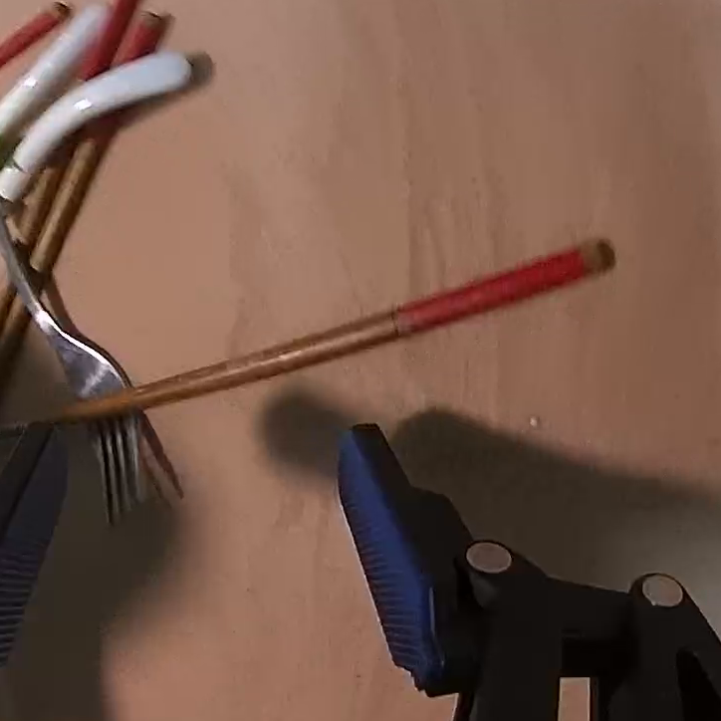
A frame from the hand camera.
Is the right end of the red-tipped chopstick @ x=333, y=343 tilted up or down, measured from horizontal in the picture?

Up.

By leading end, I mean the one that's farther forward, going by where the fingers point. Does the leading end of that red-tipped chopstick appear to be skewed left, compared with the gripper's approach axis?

Yes.

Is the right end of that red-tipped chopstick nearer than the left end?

Yes.

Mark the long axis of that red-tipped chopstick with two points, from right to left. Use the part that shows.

x=613, y=249 and x=46, y=421

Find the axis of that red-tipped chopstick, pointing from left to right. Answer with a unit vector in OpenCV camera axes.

(0.90, -0.25, -0.36)

